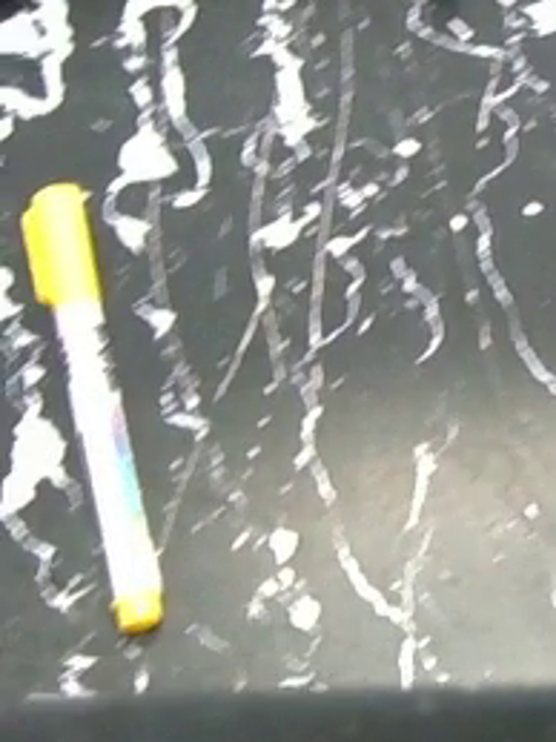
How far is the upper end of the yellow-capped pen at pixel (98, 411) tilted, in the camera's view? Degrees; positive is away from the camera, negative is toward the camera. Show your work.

Ends: upper (49, 185); lower (147, 631)
Axis, lower to upper (right, down, forward): [-0.21, -0.85, 0.48]
Result: 29

